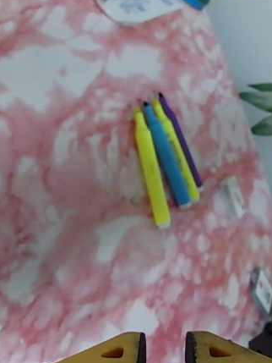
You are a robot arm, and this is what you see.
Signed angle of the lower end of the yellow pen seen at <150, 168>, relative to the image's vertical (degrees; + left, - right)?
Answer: -13
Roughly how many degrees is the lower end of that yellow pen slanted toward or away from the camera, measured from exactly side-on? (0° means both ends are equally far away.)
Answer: Toward by 2°.
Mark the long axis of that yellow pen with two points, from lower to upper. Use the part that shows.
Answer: <164, 228> and <136, 109>
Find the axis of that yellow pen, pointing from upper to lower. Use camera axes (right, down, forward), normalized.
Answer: x=0.23, y=0.97, z=-0.01
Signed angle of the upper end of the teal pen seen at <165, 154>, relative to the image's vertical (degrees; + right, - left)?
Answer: -20
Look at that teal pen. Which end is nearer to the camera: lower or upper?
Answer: Upper.
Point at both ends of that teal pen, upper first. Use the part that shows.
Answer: <146, 102> and <185, 207>
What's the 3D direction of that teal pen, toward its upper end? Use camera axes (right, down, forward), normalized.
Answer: x=-0.36, y=-0.92, z=-0.18
